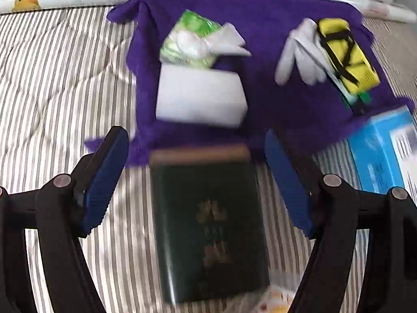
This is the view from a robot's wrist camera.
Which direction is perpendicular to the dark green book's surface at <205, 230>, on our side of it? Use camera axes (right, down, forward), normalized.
(0.18, -0.24, -0.95)
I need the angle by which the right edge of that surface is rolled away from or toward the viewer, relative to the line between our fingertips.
7 degrees away
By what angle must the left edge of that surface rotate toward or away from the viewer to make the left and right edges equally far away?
turn it 10 degrees away from the viewer
